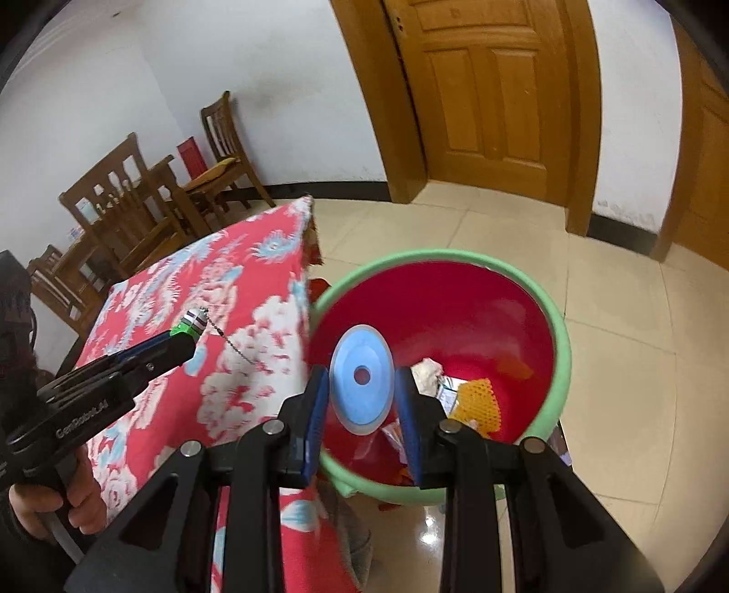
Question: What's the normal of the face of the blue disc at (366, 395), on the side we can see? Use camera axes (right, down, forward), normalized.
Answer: x=0.11, y=-0.43, z=-0.89

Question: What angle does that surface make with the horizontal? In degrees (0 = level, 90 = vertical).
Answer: 28°

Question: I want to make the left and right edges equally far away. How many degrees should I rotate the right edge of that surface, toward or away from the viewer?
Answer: turn it 7° toward the viewer

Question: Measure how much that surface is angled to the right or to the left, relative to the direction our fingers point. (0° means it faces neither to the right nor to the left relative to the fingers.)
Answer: 8° to the right

